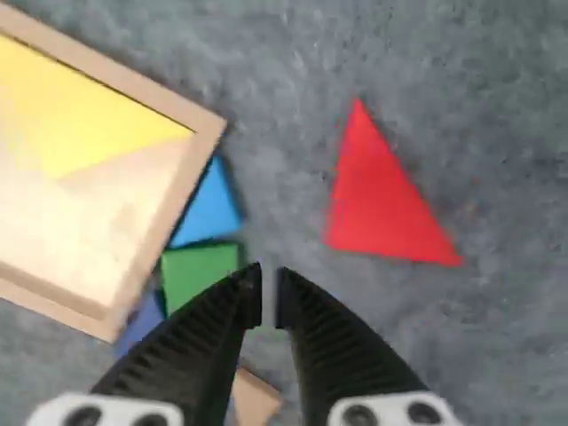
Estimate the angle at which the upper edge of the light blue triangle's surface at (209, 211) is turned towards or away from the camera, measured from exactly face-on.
14 degrees towards
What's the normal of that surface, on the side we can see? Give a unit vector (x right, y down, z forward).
x=0.01, y=0.24, z=-0.97
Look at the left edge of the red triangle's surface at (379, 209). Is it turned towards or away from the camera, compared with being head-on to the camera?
towards
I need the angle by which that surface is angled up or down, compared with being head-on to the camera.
14 degrees down
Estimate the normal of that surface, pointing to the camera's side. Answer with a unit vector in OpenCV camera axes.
x=0.08, y=0.24, z=-0.97
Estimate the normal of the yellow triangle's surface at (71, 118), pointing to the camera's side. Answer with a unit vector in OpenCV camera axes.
x=0.03, y=0.21, z=-0.98
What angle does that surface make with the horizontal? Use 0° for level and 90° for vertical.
2 degrees
